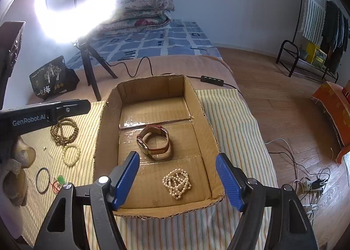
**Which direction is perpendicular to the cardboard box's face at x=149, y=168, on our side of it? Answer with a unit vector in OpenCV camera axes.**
(-0.03, -0.60, -0.80)

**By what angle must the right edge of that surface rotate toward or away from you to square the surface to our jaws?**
turn it 1 degree away from me

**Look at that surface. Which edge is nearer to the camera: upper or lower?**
the lower edge

